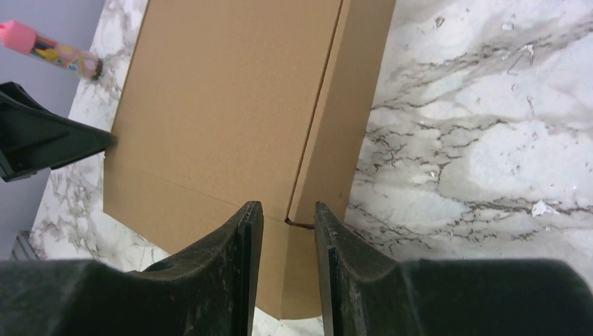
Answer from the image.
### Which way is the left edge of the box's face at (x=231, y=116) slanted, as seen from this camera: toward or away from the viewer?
Away.

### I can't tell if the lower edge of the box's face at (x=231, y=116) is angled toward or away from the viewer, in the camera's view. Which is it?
Toward.

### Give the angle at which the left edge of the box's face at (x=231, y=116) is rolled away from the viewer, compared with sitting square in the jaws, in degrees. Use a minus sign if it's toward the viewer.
34

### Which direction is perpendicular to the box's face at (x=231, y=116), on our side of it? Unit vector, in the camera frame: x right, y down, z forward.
[-0.57, -0.14, -0.81]

